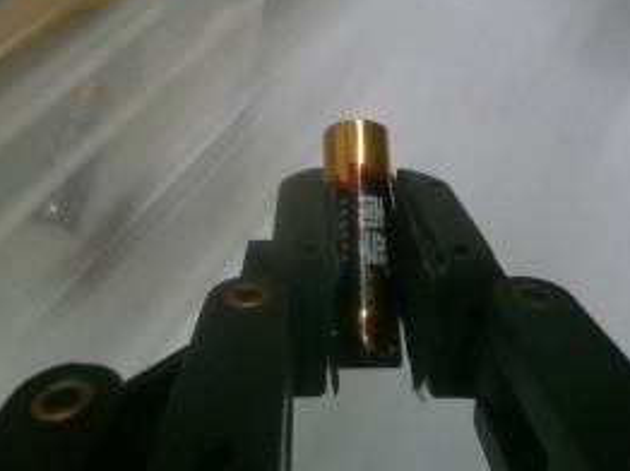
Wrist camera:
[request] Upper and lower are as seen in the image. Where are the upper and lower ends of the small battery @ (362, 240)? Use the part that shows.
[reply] (355, 120) and (370, 367)
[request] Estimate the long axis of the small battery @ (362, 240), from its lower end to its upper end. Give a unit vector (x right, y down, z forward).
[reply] (-0.01, -0.91, 0.41)
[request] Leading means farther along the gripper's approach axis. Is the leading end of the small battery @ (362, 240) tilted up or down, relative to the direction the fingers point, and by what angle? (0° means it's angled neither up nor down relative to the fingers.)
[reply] 42 degrees up
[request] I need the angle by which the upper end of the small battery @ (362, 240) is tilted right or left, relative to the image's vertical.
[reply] 4 degrees left
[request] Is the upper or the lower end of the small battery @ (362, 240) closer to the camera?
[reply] the lower end
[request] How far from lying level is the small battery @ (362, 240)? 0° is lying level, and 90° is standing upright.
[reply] 7 degrees
